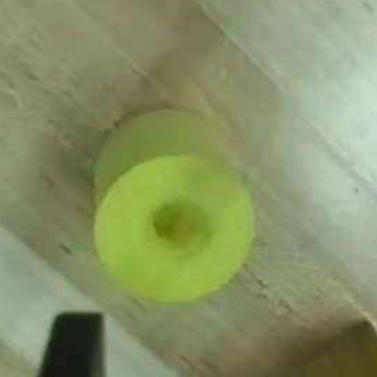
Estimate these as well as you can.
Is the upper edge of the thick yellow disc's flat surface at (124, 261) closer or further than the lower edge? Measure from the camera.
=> closer
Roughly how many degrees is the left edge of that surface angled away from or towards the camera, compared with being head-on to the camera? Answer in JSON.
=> {"direction": "none", "degrees": 0}
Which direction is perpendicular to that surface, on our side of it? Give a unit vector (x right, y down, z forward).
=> x=0.06, y=0.36, z=-0.93
